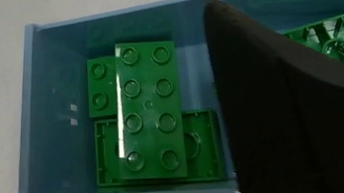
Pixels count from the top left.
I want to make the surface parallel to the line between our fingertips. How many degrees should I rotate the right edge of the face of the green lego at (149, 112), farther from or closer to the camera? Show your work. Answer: Normal (right, down, forward): (-0.02, -0.09, -1.00)
Line between the fingertips: (0.99, -0.02, 0.15)
Result: turn it 10° farther from the camera
